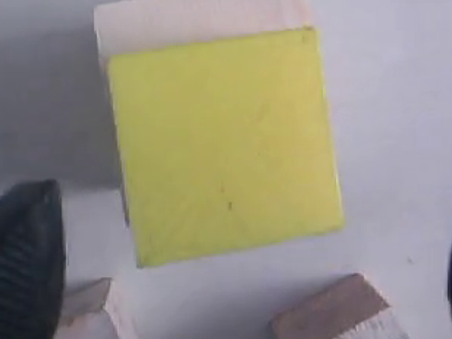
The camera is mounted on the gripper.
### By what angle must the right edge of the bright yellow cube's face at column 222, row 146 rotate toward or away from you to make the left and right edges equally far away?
turn it 5° toward me

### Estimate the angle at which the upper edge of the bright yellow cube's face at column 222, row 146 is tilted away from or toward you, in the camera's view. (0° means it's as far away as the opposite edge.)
7° toward

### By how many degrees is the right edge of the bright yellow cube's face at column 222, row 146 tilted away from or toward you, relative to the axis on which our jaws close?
8° away

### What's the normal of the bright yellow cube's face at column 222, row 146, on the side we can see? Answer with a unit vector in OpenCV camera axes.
[0.09, 0.16, -0.98]

